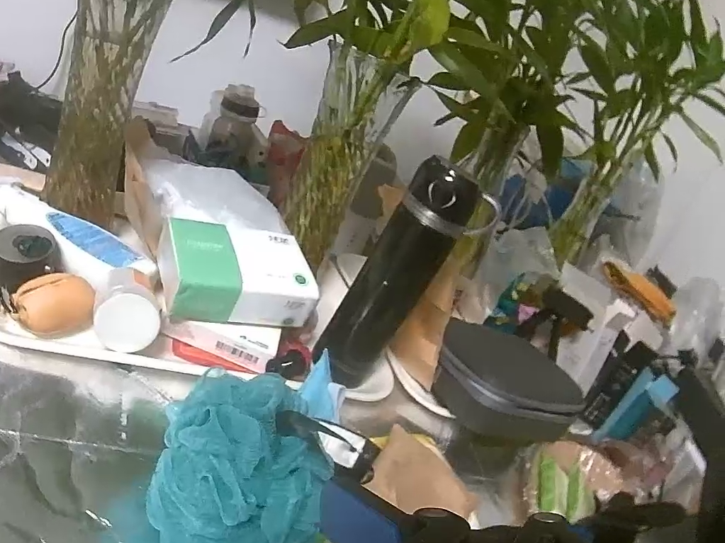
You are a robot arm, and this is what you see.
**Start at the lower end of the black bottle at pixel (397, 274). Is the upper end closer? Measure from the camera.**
Yes.

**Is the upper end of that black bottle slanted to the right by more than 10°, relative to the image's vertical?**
Yes.

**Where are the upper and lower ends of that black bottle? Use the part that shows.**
(459, 169) and (329, 377)

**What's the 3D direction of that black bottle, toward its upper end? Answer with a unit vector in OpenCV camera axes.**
[0.49, -0.79, -0.38]

